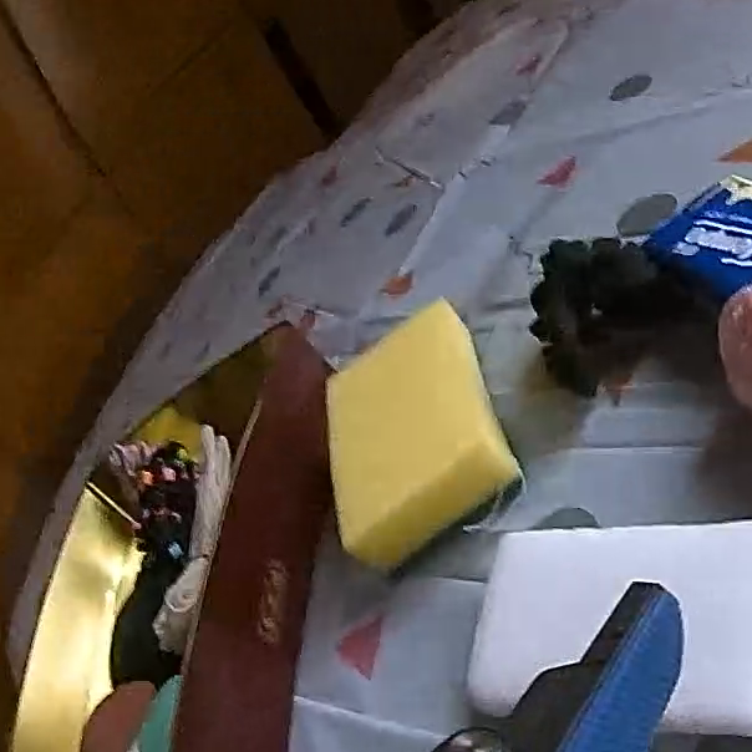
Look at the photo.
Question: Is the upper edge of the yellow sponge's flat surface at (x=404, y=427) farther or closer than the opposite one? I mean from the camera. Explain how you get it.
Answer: Normal (right, down, forward): x=-0.60, y=-0.62, z=-0.51
Result: farther

